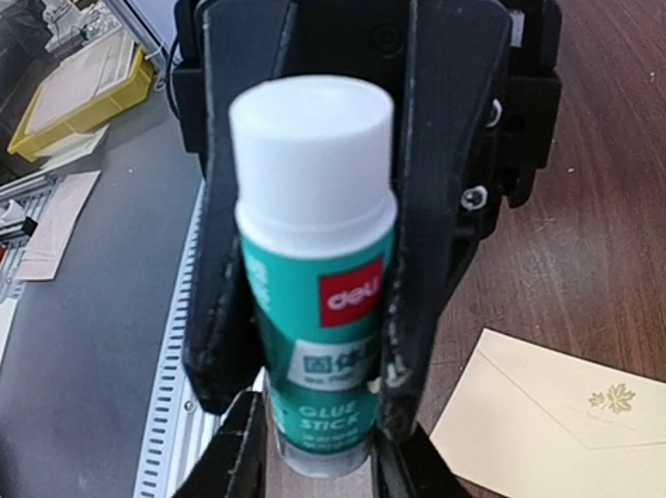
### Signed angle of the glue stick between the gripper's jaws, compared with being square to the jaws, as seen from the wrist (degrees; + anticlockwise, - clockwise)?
2

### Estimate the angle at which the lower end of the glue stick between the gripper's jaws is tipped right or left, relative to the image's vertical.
4° right.

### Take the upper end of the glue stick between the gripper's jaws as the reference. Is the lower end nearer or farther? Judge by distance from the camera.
Farther.

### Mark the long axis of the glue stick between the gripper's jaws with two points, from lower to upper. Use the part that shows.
<331, 477> and <301, 76>

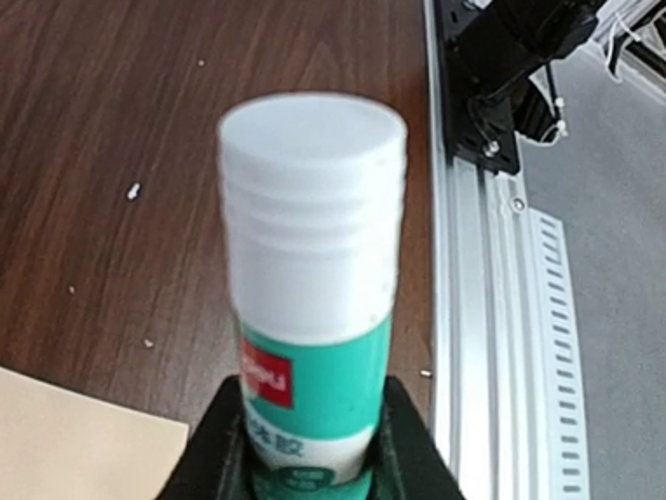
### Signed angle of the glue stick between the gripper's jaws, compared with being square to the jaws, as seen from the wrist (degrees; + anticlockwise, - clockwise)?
0

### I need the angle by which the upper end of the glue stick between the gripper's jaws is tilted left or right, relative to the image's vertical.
1° right.

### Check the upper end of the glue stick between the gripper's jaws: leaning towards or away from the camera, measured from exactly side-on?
Towards the camera.

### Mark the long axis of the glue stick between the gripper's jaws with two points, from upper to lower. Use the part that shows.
<322, 94> and <314, 497>

